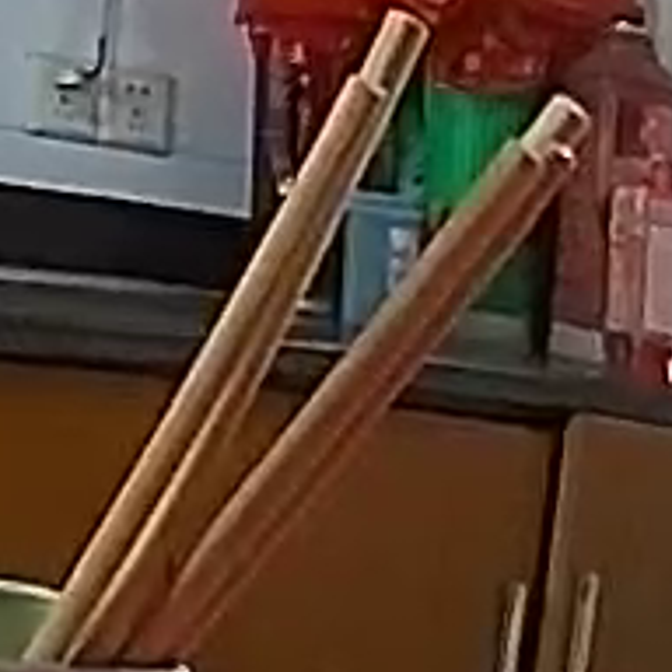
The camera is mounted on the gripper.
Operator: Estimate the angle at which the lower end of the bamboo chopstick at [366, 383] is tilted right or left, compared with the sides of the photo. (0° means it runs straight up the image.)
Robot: Left by 38°.
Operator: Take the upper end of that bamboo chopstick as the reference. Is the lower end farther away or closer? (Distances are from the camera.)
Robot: Farther away.
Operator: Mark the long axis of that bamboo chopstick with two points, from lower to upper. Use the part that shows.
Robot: [147, 658] and [574, 105]
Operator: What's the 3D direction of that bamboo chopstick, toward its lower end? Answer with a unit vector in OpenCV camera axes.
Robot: [-0.62, 0.77, 0.14]
